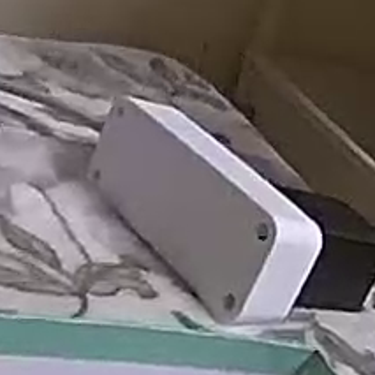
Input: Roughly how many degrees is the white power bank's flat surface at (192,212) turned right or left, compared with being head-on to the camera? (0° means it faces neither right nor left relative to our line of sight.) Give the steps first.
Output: Normal (right, down, forward): [-0.71, -0.11, -0.69]
Result: Left by 46 deg.
